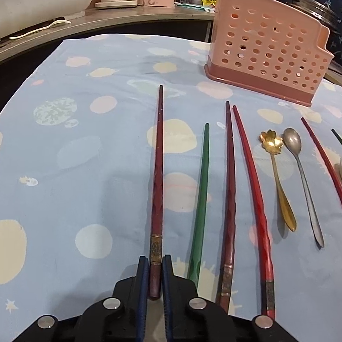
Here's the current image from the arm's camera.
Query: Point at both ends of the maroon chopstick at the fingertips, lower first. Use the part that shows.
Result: (154, 299) and (161, 84)
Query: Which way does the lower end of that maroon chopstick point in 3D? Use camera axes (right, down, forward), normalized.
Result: (0.01, 0.75, -0.66)
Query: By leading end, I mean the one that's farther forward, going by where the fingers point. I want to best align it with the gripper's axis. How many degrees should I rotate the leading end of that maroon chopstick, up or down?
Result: turn it down by 43 degrees
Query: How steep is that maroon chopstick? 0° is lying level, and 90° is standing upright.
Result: 1 degree
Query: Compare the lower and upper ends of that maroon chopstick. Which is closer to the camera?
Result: lower
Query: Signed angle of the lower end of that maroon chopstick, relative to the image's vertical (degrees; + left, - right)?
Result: 2
